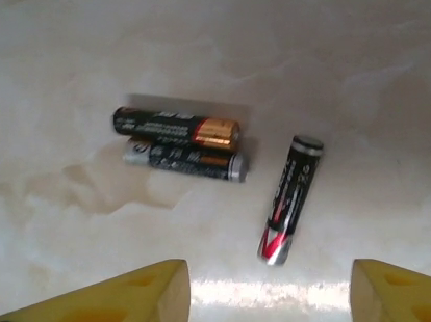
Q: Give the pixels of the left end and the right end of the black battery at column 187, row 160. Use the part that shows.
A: column 125, row 149 and column 246, row 170
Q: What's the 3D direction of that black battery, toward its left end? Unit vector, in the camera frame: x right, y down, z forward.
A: [-0.94, -0.16, 0.31]
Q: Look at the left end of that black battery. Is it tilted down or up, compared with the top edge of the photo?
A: up
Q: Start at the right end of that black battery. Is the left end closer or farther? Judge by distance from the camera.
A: farther
